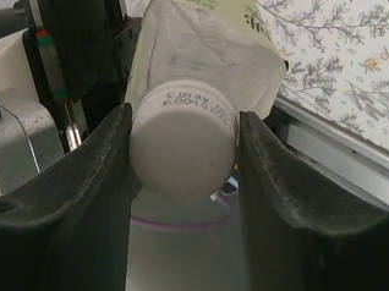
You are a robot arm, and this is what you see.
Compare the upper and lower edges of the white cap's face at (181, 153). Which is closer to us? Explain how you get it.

Normal (right, down, forward): x=0.03, y=0.40, z=-0.92
Result: Upper

